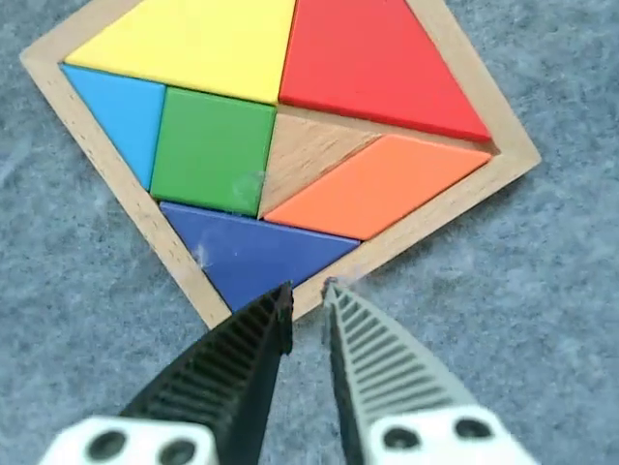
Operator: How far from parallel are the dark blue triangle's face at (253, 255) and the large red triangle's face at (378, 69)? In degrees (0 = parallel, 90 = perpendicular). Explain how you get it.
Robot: Normal (right, down, forward): [0.00, 0.16, -0.99]
Other normal: [0.00, 0.07, -1.00]
Result: 5 deg.
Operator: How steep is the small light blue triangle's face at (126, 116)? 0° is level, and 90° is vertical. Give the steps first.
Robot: Normal (right, down, forward): [0.00, 0.10, -1.00]
Up: [0.00, 0.09, -1.00]
Result: 1 deg.
